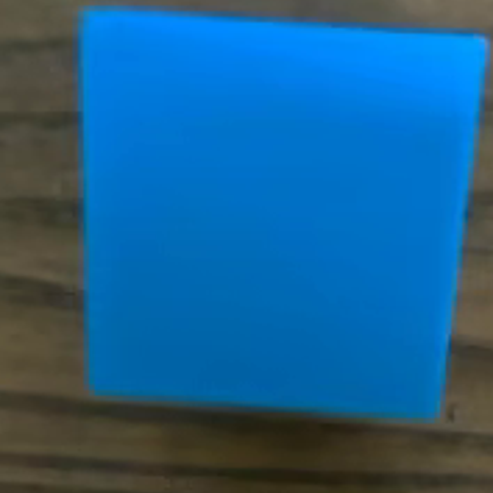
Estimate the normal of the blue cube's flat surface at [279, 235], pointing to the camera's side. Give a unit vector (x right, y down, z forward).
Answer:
x=-0.13, y=0.11, z=-0.99
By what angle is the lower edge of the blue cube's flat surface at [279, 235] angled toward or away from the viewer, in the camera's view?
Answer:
6° away from the viewer
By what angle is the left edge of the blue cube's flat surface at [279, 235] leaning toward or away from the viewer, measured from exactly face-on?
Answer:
5° away from the viewer
